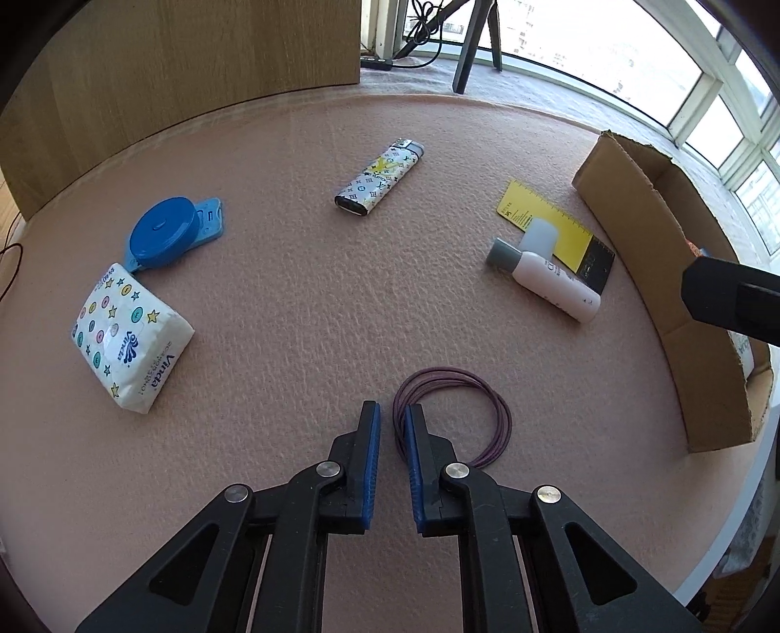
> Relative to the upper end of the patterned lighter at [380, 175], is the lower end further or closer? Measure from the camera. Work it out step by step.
Ends: lower [345, 213]; upper [417, 140]
Axis, upper to lower (right, down, forward): (-0.48, 0.79, -0.39)
Result: Closer.
